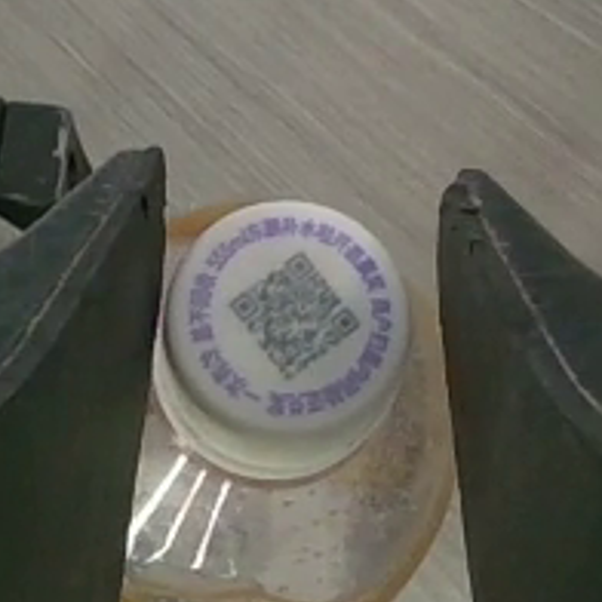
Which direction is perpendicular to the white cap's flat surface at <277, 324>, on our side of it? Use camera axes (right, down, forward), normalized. (0.10, -0.28, -0.95)
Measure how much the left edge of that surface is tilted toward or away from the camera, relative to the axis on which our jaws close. 6 deg toward.
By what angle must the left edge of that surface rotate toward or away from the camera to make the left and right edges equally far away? Turn it 5 deg away from the camera.
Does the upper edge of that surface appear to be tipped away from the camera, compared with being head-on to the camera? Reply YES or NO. YES
